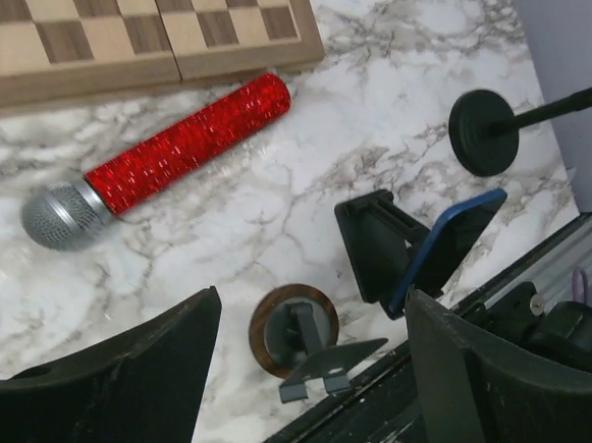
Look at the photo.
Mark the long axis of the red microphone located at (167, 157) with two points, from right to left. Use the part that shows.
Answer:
(286, 87) and (32, 238)
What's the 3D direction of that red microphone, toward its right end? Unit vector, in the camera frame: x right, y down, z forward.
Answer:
[0.72, -0.57, 0.40]
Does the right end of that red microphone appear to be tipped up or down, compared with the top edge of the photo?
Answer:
Up
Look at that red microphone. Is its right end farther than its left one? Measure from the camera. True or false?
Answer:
True
